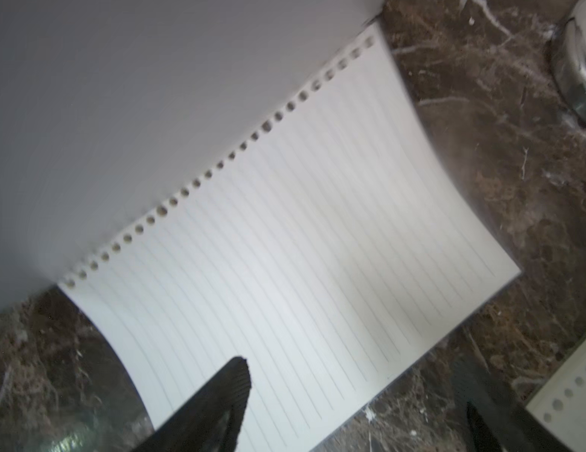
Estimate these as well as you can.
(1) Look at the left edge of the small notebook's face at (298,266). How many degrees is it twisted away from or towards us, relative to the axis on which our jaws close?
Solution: 3 degrees away
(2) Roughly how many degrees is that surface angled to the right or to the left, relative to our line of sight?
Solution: 15 degrees left
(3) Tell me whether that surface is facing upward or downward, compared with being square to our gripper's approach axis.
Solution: up
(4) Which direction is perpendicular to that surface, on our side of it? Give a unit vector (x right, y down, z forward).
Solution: (-0.28, -0.20, -0.94)
